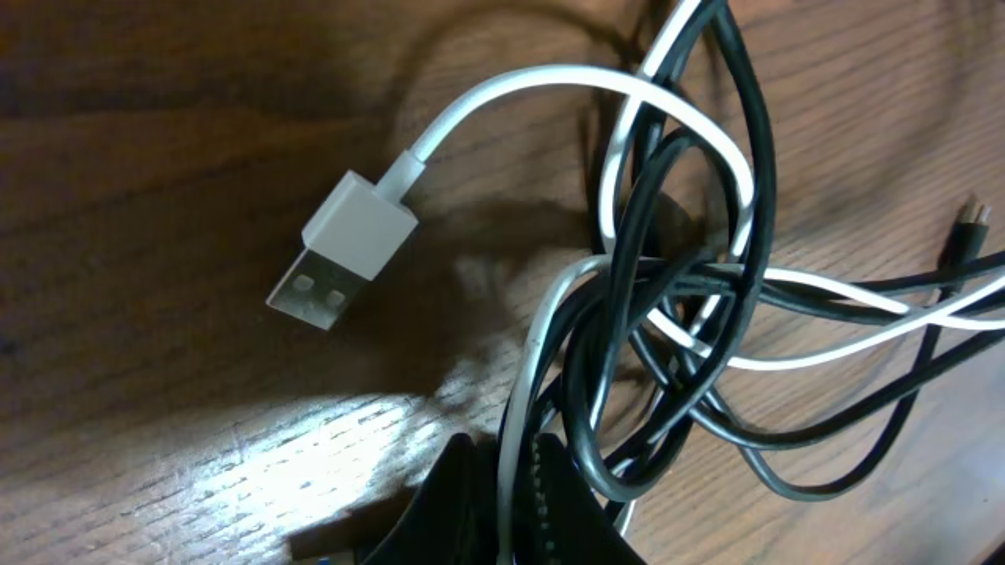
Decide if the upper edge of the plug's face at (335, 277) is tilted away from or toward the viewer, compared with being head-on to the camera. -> toward the viewer
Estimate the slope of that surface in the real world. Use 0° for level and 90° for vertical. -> 11 deg
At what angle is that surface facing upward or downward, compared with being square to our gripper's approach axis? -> downward by 5 deg
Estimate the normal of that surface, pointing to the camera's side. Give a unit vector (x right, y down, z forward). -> [0.36, 0.48, -0.80]
